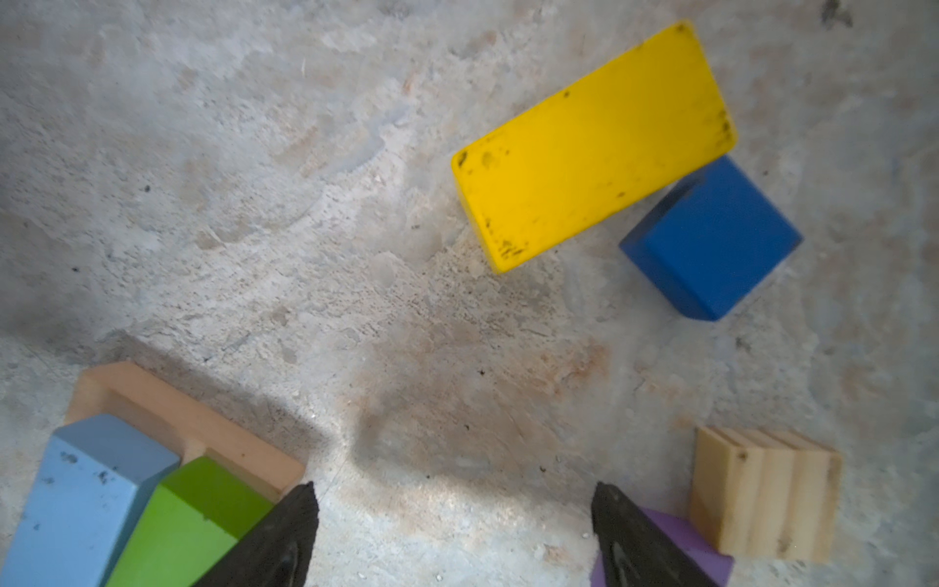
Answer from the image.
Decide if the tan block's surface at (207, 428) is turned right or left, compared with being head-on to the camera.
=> Right
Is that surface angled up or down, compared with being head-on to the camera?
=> Up
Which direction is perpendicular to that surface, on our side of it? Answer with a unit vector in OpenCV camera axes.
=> (0.47, -0.87, -0.13)
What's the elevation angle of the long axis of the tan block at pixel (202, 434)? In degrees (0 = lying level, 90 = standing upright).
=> 1°
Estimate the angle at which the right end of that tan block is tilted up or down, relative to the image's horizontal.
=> Down by 29°
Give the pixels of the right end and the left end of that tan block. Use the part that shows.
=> (296, 485) and (84, 370)
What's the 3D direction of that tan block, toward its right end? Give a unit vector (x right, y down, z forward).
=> (0.89, 0.45, 0.01)
